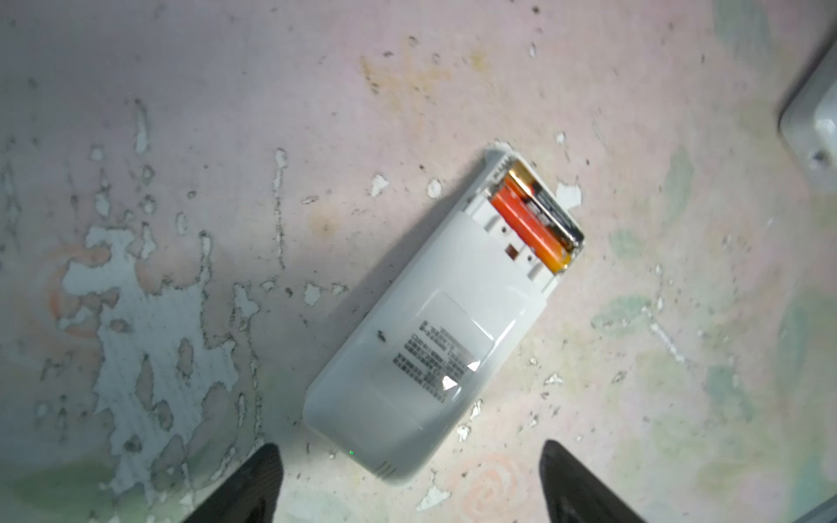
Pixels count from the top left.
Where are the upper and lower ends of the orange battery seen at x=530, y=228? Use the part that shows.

x=496, y=190 and x=565, y=267

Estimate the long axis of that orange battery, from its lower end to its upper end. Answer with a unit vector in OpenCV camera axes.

(-0.73, -0.66, -0.19)

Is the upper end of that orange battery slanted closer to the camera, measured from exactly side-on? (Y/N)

Y

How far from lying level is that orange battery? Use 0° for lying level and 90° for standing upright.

0 deg

